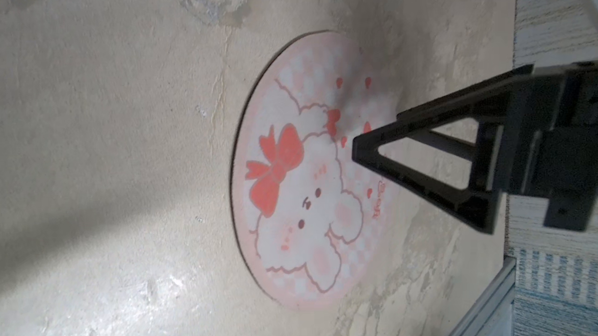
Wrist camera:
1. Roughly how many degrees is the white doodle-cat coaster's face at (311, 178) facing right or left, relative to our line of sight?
Right by 51 degrees.
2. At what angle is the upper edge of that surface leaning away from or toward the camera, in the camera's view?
Toward the camera by 4 degrees.
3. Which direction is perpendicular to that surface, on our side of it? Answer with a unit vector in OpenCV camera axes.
[0.75, 0.02, -0.66]
